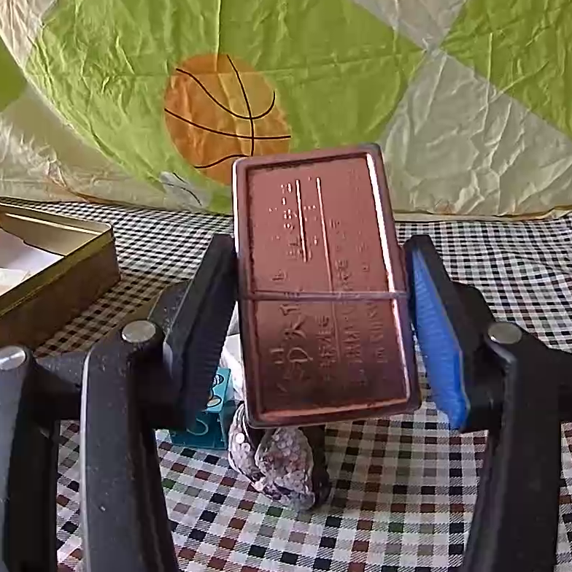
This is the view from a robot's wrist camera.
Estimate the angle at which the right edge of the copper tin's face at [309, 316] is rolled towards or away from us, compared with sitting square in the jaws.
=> towards us by 3°
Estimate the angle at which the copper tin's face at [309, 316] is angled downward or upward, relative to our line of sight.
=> upward by 8°
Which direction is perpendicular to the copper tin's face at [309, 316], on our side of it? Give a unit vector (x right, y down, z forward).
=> x=-0.12, y=-0.21, z=-0.97
